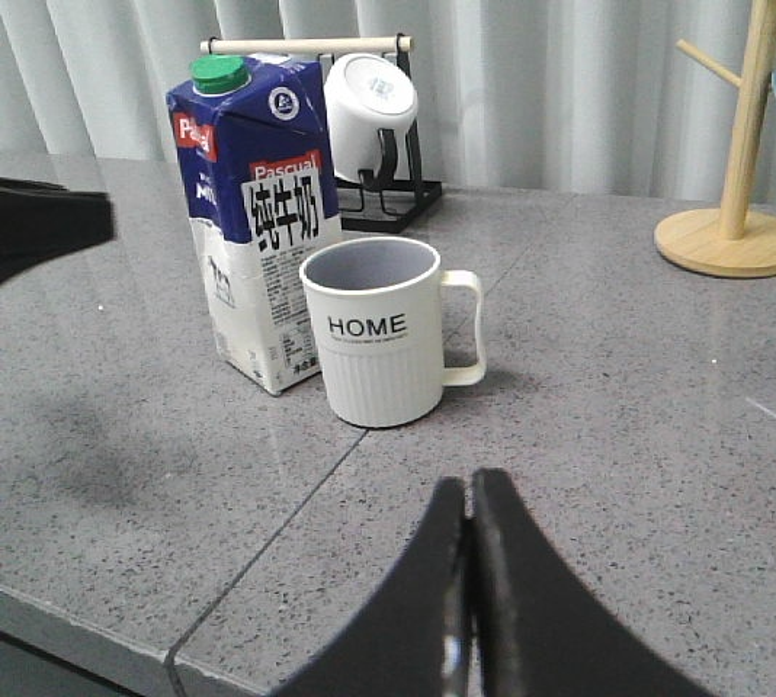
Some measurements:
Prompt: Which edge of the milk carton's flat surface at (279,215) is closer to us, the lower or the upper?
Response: the upper edge

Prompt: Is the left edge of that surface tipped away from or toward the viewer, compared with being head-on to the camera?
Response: toward the viewer

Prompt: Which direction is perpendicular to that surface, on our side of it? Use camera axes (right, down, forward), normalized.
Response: [0.62, 0.37, -0.69]

